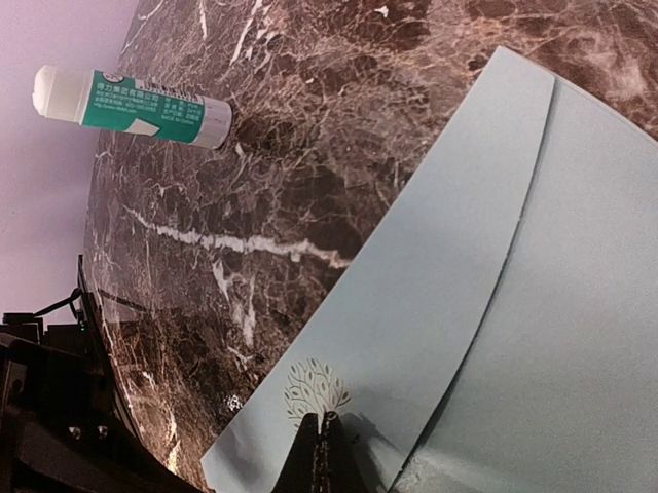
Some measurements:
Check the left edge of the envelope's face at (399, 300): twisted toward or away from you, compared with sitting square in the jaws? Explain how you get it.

Normal (right, down, forward): (-0.70, -0.06, -0.71)
Line between the fingertips: (1.00, -0.01, 0.02)
Result: away

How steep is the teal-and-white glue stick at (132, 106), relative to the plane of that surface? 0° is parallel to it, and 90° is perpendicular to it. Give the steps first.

Ends: right (229, 128); left (32, 90)
Axis, left to right (right, down, forward): (0.70, 0.03, 0.72)
Other normal: (-0.70, -0.06, -0.71)
Result: 88 degrees

